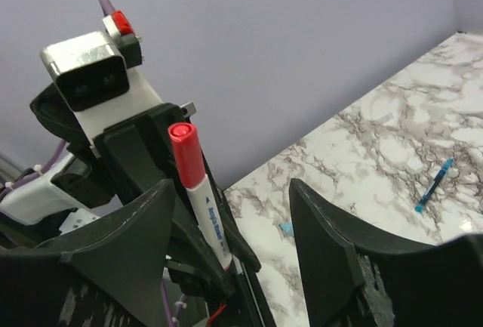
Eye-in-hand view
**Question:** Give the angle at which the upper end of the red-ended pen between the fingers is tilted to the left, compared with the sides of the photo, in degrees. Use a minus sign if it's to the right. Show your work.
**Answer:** Ends: upper <176, 123>; lower <227, 268>
Result: 19

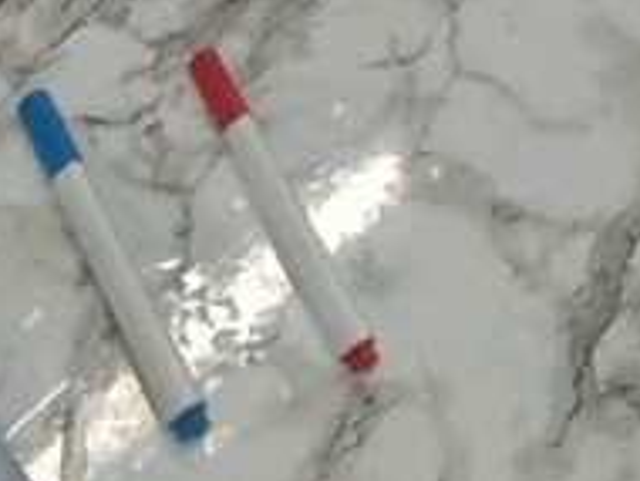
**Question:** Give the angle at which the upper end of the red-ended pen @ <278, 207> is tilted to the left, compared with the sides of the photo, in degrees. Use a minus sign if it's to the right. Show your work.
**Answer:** Ends: upper <198, 51>; lower <364, 373>
Result: 27

